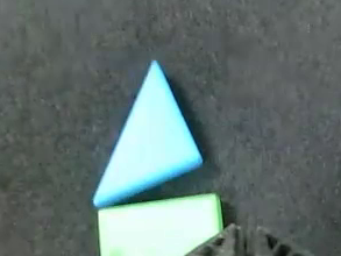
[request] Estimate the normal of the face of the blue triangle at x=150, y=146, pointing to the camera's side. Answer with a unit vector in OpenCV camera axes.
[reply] [-0.25, -0.23, -0.94]
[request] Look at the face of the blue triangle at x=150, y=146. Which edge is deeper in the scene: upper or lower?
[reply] The upper edge.
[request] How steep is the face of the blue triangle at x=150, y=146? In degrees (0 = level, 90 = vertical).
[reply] 2 deg.
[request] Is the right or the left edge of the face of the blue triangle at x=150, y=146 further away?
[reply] The left edge.
